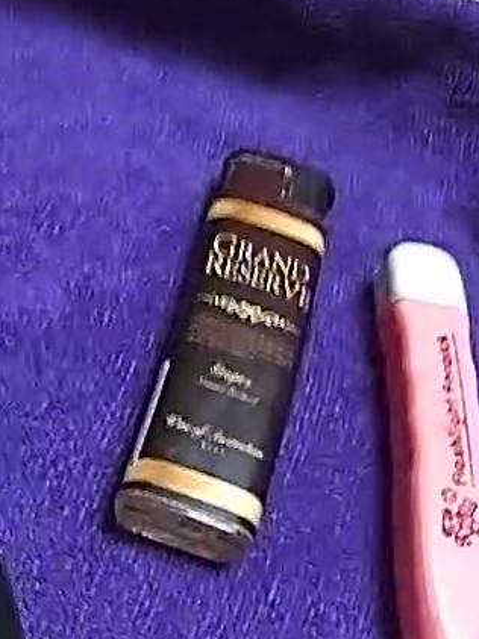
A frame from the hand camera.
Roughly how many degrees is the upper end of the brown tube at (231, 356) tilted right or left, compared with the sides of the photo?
15° right

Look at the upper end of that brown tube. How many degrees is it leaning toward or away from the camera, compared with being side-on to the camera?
36° away from the camera

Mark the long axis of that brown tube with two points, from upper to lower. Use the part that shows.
(280, 156) and (170, 552)

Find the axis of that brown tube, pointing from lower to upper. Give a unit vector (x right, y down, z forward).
[0.22, -0.78, 0.59]

